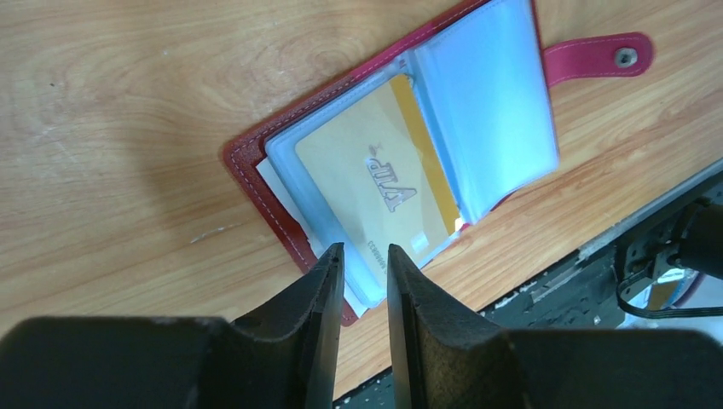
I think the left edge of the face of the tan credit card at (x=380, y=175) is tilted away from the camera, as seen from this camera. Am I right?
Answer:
no
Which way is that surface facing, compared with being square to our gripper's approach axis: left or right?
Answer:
right
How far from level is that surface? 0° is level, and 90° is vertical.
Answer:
2°
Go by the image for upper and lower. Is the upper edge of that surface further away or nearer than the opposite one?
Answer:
nearer
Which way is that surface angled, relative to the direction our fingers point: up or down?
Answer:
up
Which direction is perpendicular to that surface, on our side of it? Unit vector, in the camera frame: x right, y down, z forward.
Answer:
(0.47, 0.27, -0.84)
